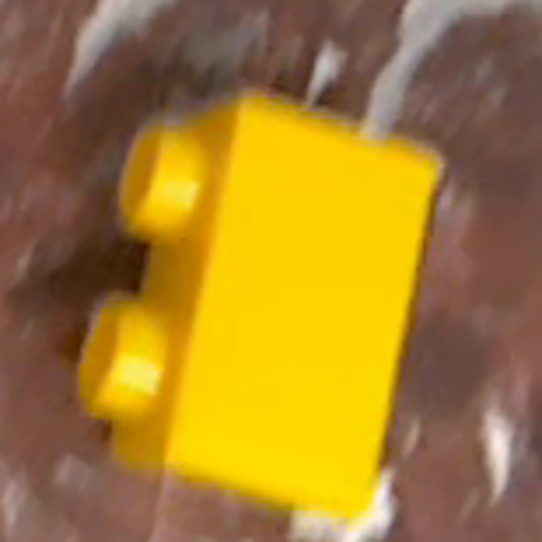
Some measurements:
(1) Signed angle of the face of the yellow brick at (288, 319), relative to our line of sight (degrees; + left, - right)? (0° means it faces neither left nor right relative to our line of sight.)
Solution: -24
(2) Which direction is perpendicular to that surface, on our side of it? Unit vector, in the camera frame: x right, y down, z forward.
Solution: [0.39, -0.07, -0.92]
